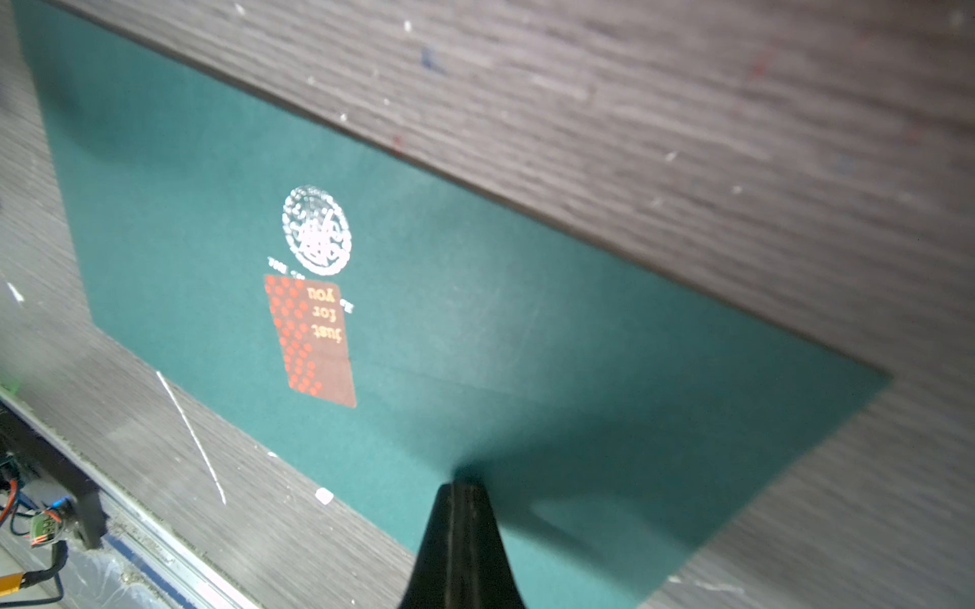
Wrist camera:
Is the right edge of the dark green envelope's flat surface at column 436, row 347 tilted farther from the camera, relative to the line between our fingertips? no
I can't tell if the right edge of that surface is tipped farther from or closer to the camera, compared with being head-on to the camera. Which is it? closer to the camera
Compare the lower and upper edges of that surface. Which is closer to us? the upper edge
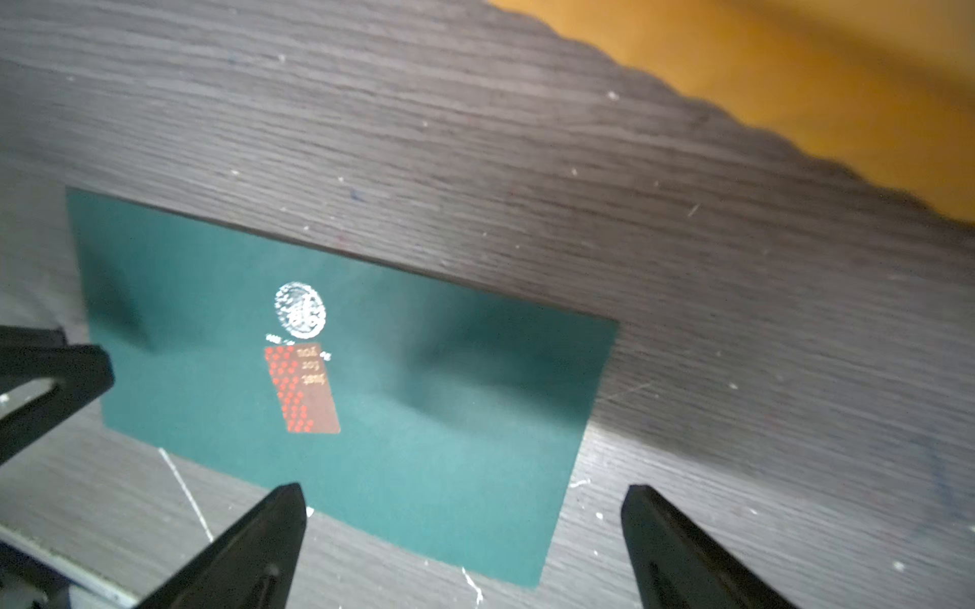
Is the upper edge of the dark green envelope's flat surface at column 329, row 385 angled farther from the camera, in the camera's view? no
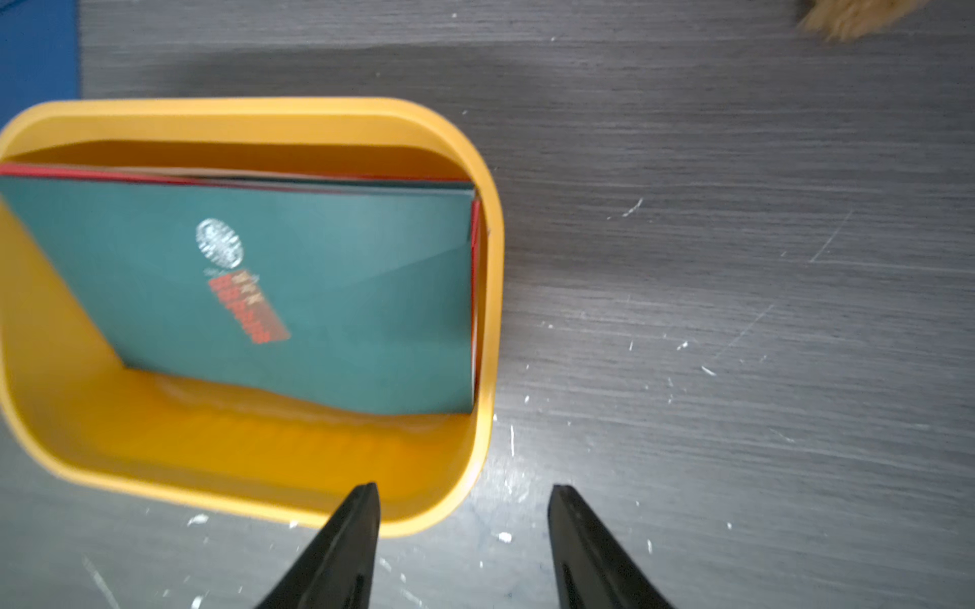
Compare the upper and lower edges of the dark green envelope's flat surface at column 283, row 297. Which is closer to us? the upper edge
